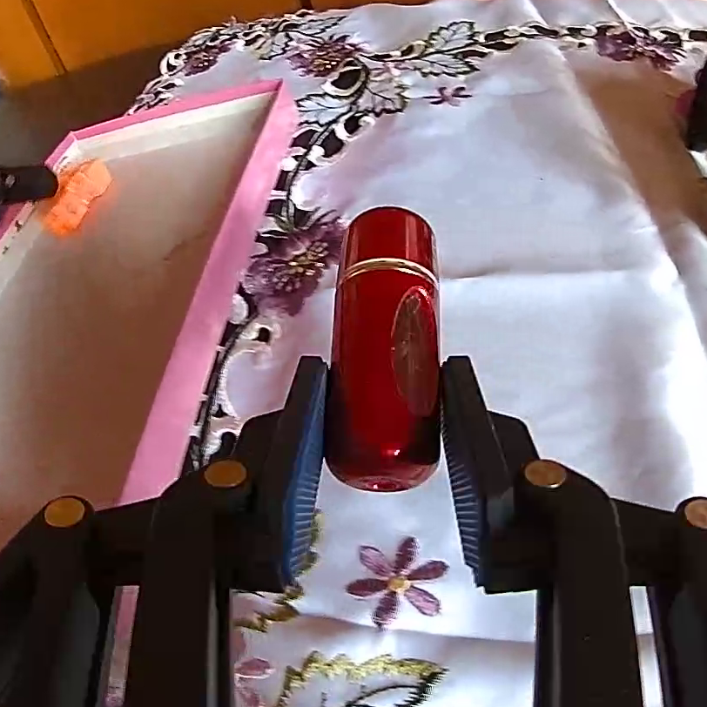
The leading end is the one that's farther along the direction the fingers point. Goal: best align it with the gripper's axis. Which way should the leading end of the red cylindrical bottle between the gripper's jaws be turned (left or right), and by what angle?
turn it left by 4°

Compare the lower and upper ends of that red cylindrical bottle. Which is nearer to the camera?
lower

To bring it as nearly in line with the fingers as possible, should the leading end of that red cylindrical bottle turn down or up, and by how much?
turn it down by 36°

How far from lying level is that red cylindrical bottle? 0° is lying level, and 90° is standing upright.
6°

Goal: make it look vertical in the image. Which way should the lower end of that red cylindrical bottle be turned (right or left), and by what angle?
turn it right by 3°

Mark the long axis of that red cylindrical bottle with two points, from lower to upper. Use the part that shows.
(378,492) and (394,206)

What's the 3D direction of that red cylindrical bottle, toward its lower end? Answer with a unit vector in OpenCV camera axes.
(-0.08, 0.90, -0.43)

